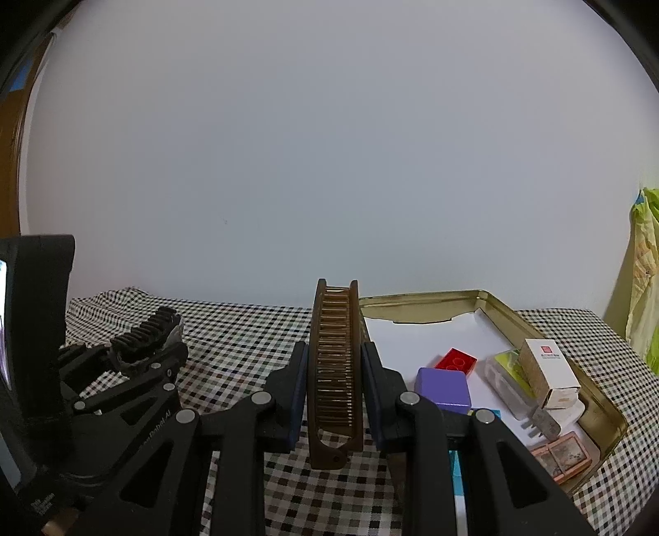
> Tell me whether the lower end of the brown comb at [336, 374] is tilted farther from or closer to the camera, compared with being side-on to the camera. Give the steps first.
Ends: lower [337, 469]; upper [335, 279]
Axis, upper to lower (right, down, forward): (0.00, 0.74, -0.67)
Result: Closer to the camera.
